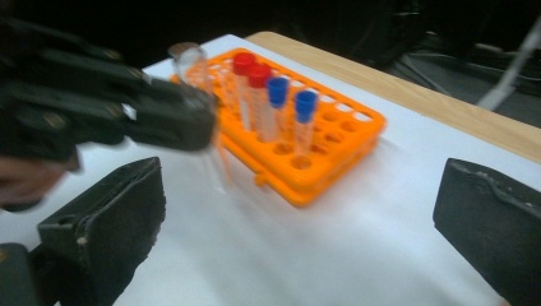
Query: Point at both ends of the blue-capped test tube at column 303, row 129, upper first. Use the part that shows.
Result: column 306, row 91 and column 300, row 167
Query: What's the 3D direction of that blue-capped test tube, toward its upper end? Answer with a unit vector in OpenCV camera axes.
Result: x=-0.03, y=-0.68, z=-0.73
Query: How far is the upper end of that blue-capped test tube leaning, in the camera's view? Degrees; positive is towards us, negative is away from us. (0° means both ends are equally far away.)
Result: 43
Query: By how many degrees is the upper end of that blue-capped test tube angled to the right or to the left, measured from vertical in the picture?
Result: Right by 4°.
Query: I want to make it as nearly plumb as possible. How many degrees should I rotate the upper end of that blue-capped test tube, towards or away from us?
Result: Turn it away from us by 2°.
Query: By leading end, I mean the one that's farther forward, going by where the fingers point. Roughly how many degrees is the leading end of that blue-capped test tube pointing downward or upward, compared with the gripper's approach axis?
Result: Down by 61°.
